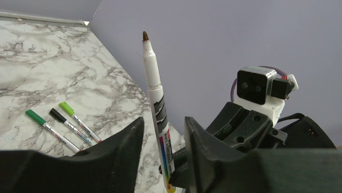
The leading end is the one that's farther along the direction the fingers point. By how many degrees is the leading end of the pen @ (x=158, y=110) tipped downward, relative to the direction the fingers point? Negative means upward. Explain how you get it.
Ends: upper (x=144, y=31); lower (x=173, y=192)
Axis, lower to upper (right, down, forward): (-0.13, -0.91, -0.40)
Fingers: (0.00, -0.76, 0.65)
Result: -64

